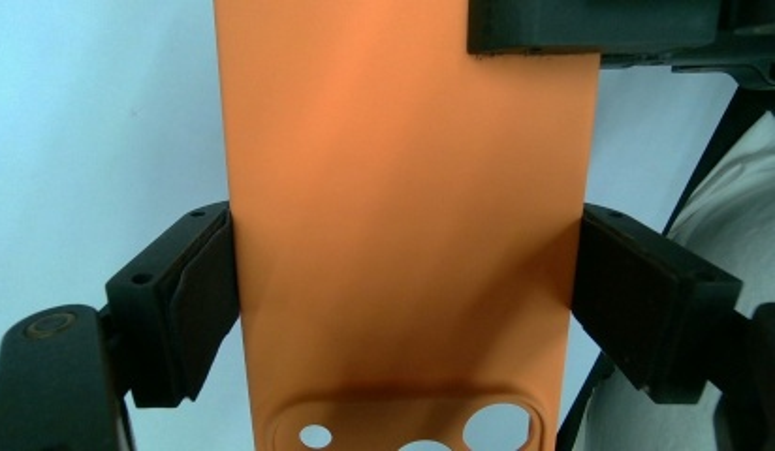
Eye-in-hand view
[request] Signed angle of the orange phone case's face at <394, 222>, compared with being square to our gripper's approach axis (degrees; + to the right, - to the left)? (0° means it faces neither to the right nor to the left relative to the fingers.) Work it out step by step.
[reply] Normal (right, down, forward): (0.04, 0.24, -0.97)
Fingers: (-0.03, -0.30, 0.95)
Result: 1
